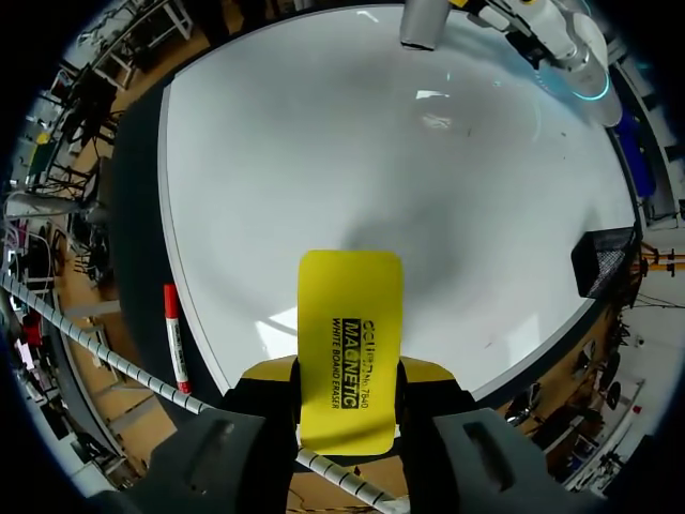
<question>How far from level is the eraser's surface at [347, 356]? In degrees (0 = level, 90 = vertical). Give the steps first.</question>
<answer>Normal (right, down, forward): (-0.03, -0.17, -0.99)
Up: (-0.04, -0.02, -1.00)
Result: 8 degrees</answer>
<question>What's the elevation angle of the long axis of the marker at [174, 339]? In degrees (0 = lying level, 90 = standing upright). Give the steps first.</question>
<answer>Ends: lower [186, 394]; upper [169, 283]
Axis, upper to lower (right, down, forward): (-0.03, 1.00, -0.04)
Up: (-0.04, -0.02, -1.00)
Result: 1 degree</answer>
